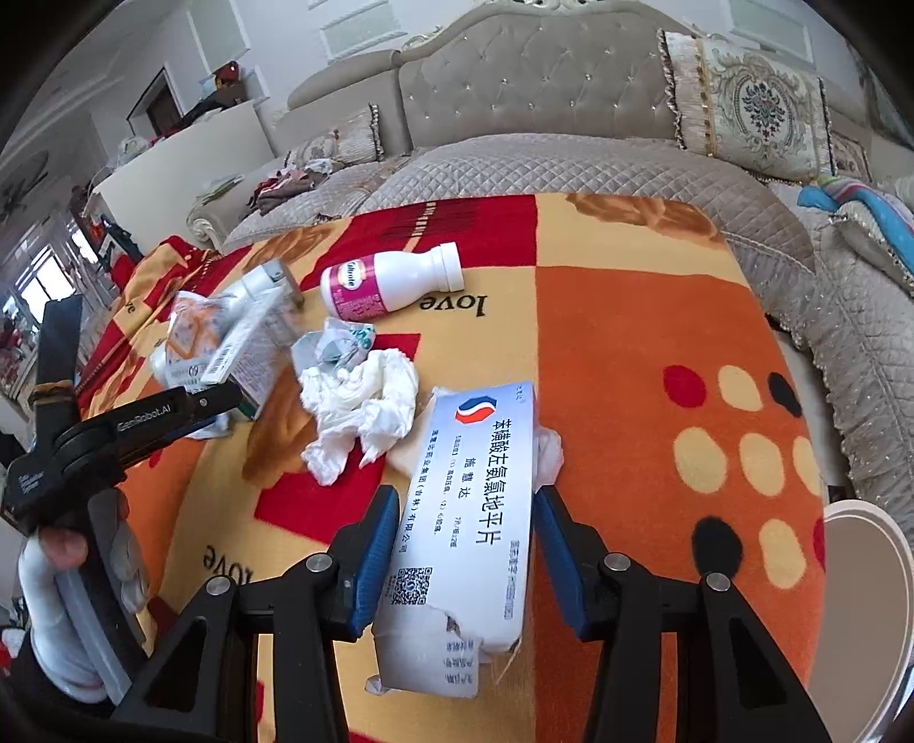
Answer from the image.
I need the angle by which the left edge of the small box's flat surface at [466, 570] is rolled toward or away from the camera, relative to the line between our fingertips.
away by 15°

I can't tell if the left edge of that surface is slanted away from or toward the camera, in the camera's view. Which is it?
away

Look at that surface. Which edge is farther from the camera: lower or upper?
upper

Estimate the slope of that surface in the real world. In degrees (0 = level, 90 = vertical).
6°

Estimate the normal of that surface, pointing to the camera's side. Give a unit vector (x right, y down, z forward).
[-0.26, -0.73, -0.63]

